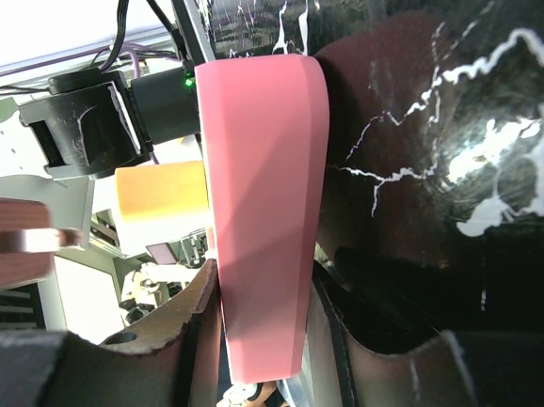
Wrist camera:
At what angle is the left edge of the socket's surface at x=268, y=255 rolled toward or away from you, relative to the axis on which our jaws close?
Toward by 8 degrees
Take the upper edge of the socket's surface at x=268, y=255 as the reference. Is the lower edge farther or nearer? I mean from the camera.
Farther
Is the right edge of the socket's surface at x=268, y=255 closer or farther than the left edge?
Farther
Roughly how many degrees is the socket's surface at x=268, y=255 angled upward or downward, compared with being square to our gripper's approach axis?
Up by 9 degrees
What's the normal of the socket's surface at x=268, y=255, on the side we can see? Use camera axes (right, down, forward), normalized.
[0.14, 0.62, -0.77]
